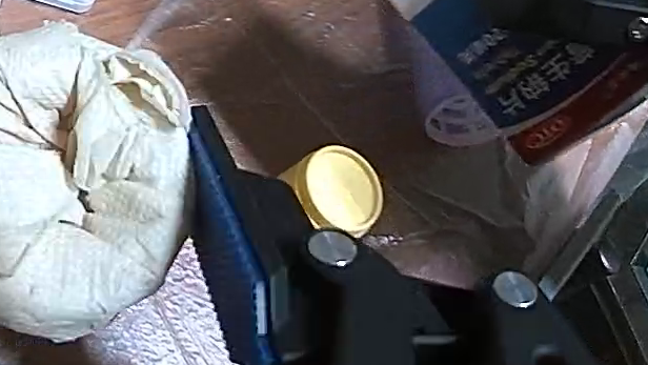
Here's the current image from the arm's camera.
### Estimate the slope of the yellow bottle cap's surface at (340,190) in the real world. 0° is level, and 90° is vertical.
6°

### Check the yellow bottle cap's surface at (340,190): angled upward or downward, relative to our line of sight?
up

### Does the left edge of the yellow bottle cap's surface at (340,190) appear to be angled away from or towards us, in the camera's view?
towards

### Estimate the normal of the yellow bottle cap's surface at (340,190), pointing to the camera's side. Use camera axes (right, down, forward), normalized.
[0.59, -0.33, -0.73]

